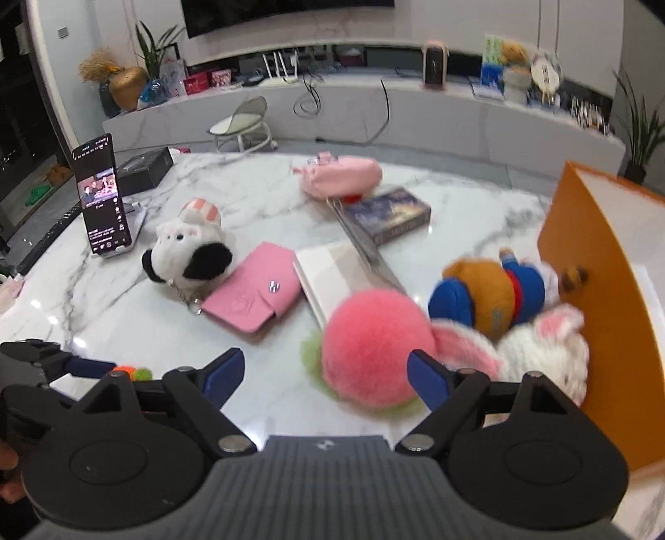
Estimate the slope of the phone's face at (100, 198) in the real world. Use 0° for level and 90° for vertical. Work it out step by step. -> Normal (right, down, forward): x=0.14, y=0.30, z=-0.94
Up: x=-0.07, y=-0.68, z=-0.73
Result: 62 degrees.
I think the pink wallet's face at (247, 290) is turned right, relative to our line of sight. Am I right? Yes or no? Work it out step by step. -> Normal (right, down, forward): x=-0.10, y=-0.69, z=-0.71
Result: No.
